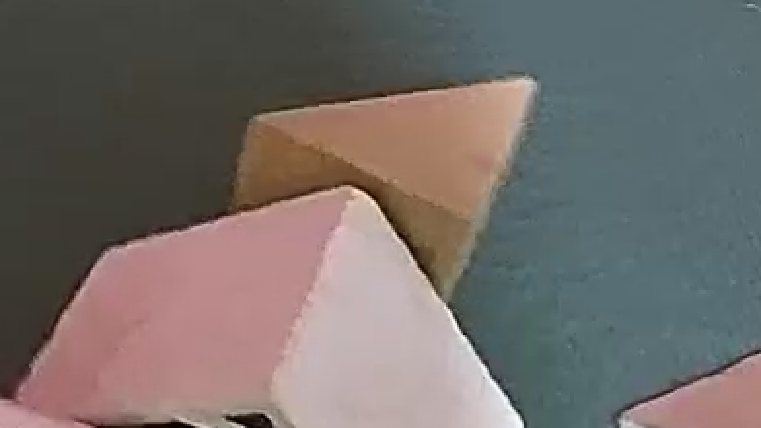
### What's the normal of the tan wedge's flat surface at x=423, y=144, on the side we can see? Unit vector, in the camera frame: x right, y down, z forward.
[0.21, -0.58, -0.79]

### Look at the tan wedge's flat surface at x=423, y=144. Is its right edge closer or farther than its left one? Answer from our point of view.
farther

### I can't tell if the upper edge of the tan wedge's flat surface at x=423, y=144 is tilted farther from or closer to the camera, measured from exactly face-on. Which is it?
farther from the camera

